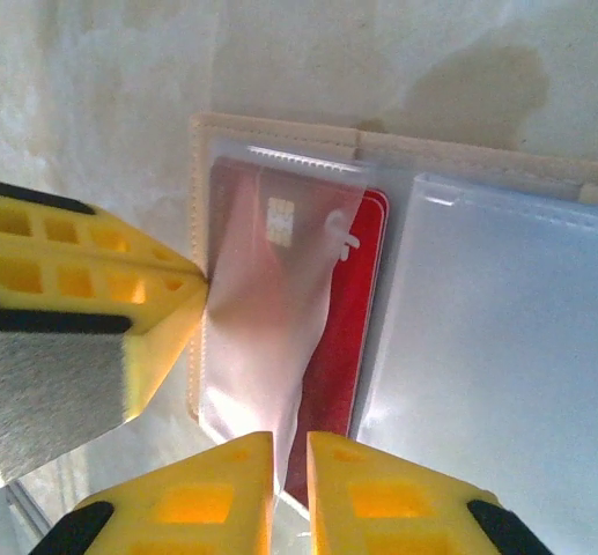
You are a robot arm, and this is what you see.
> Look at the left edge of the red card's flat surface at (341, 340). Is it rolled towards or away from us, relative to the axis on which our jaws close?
Away from us
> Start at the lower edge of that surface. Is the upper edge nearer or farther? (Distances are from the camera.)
Nearer
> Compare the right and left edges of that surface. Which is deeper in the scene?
The left edge
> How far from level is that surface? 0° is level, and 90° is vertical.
5°
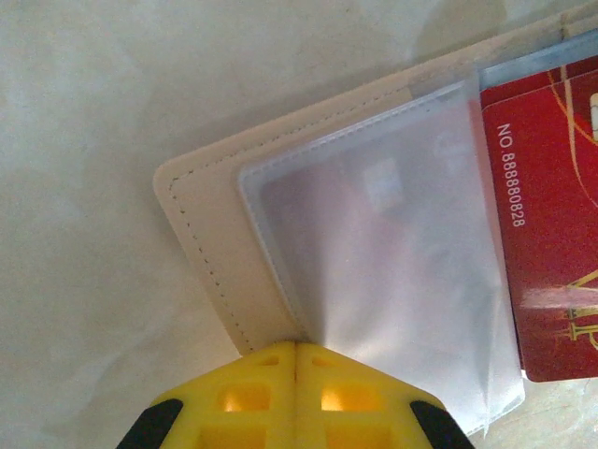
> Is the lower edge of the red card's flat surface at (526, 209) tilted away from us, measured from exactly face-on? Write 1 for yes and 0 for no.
1
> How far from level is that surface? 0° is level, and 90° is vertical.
35°
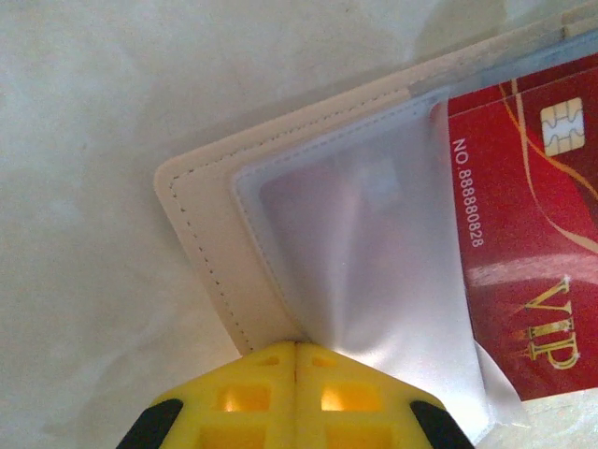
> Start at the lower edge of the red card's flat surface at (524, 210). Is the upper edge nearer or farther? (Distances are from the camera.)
Nearer
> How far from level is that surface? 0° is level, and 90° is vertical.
25°
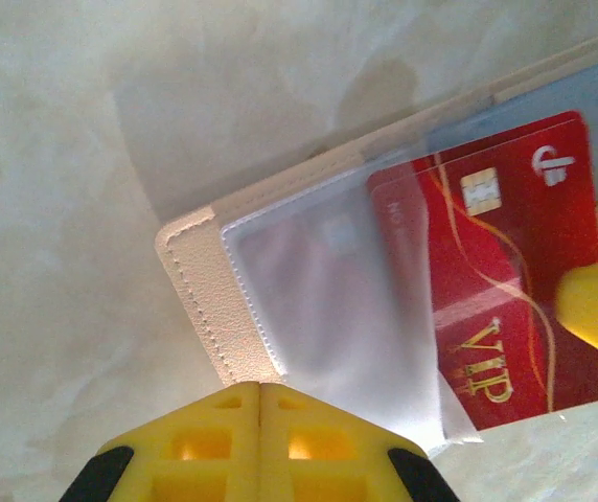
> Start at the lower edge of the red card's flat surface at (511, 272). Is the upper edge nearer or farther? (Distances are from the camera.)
Nearer
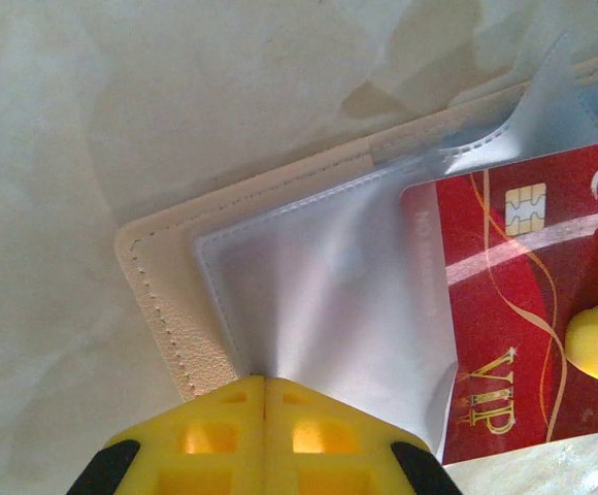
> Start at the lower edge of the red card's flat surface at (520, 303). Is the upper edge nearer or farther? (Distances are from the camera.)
Nearer
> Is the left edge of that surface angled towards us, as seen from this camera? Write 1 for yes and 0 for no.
1
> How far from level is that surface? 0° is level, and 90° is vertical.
14°
